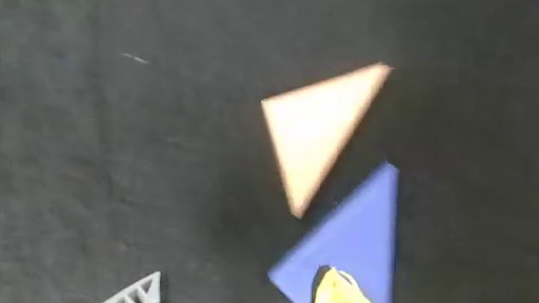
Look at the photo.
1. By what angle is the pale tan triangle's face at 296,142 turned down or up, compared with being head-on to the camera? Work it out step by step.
Normal (right, down, forward): (0.00, 0.08, -1.00)
Result: 4 degrees down
